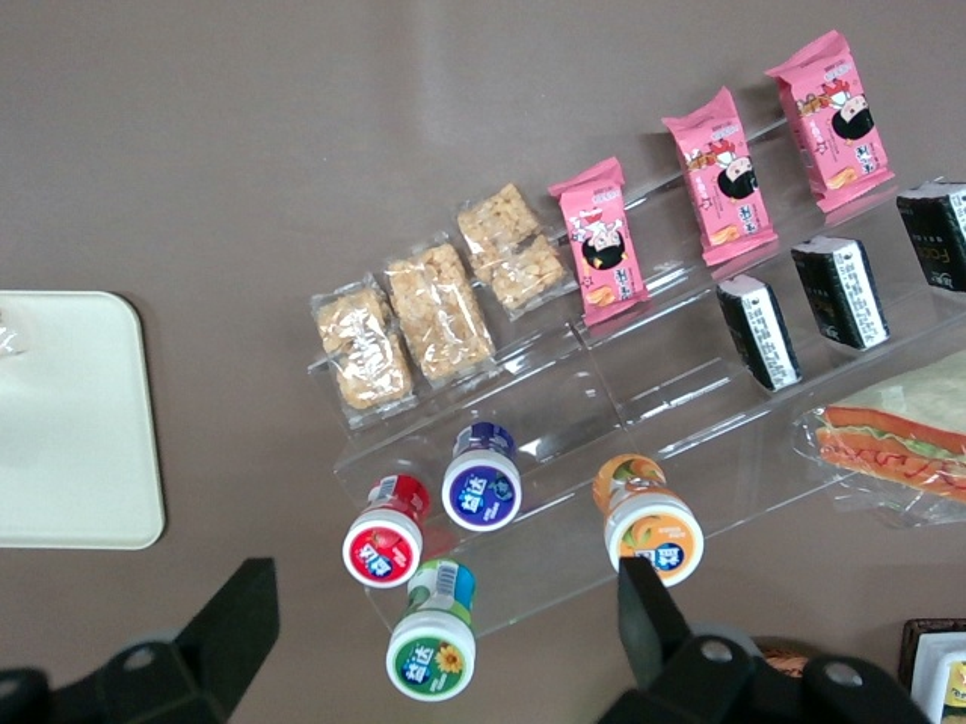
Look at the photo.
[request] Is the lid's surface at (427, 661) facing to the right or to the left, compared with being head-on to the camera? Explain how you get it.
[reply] Normal (right, down, forward): [-0.10, 0.17, -0.98]
Result: left
